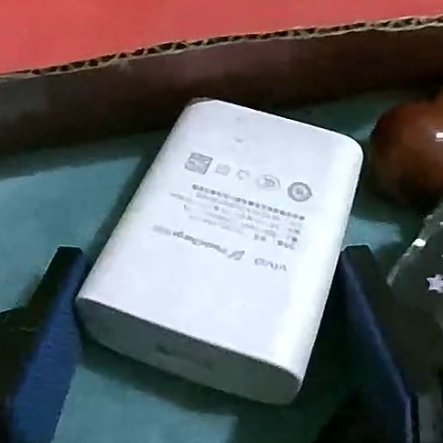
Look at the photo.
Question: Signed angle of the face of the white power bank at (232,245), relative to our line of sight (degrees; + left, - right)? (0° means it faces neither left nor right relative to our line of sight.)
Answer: -3

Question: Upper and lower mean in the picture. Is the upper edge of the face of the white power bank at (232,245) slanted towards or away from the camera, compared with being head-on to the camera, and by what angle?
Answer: 29° away from the camera

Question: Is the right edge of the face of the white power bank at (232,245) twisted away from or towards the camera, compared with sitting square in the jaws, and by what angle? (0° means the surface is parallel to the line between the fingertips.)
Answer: 0°

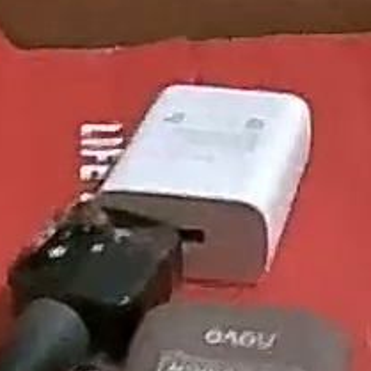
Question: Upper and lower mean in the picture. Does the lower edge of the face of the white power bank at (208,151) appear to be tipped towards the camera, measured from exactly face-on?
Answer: yes

